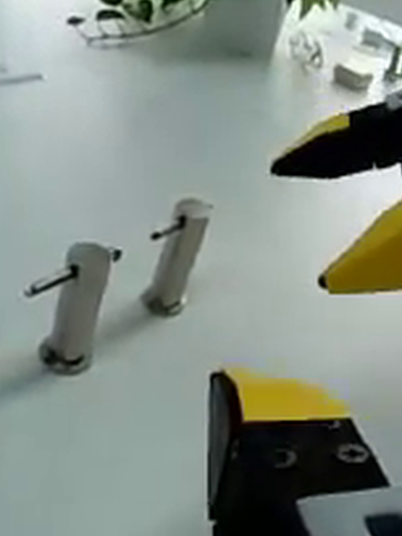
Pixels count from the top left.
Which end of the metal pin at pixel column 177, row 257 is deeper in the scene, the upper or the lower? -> the lower end
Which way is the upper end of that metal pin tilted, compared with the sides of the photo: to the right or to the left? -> to the right
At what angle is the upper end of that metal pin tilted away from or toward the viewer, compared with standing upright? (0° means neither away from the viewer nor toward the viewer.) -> away from the viewer by 3°
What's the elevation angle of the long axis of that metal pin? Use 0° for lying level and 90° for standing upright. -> 86°
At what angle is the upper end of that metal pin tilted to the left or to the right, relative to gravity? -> to the left by 1°
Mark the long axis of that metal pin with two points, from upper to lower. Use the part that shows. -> column 195, row 199 and column 158, row 314
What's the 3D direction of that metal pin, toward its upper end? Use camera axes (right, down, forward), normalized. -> (0.28, -0.81, -0.52)
